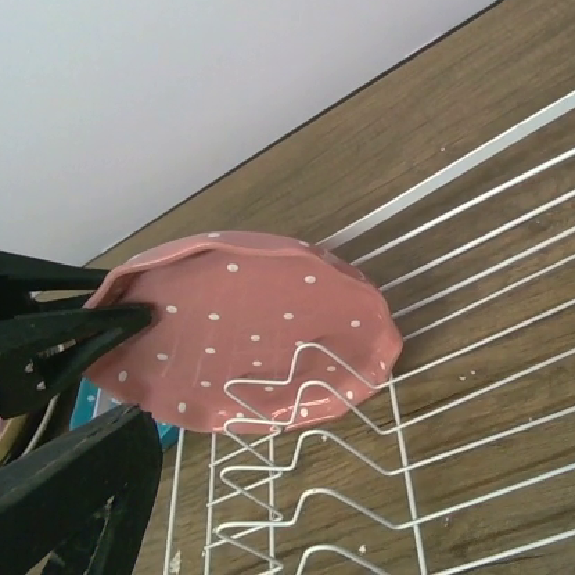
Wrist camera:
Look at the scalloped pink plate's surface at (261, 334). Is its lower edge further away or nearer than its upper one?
Further away.
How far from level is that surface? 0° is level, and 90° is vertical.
80 degrees.
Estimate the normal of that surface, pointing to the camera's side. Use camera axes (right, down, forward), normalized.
[-0.07, 0.70, -0.71]
